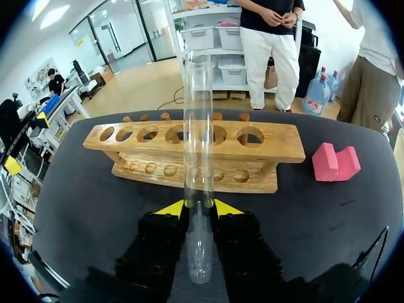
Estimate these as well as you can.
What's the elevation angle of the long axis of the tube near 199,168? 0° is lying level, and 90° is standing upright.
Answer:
28°
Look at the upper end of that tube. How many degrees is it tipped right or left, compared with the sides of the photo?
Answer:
left by 1°
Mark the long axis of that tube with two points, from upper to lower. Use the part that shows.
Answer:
198,50 and 202,284
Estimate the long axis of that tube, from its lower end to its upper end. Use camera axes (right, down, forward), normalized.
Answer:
[-0.01, -0.99, 0.10]
